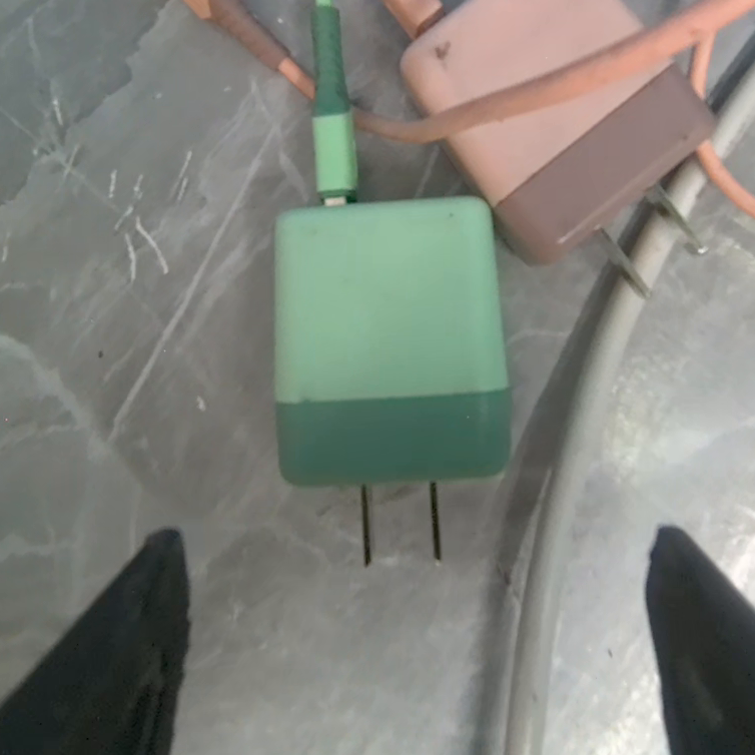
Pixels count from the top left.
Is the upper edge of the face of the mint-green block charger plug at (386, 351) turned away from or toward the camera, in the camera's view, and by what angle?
Toward by 4°
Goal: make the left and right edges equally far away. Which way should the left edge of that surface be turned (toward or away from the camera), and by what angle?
Turn it toward the camera by 6°
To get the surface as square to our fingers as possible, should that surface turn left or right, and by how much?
Turn it right by 5°
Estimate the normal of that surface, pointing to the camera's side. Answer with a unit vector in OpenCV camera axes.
x=-0.12, y=0.10, z=-0.99
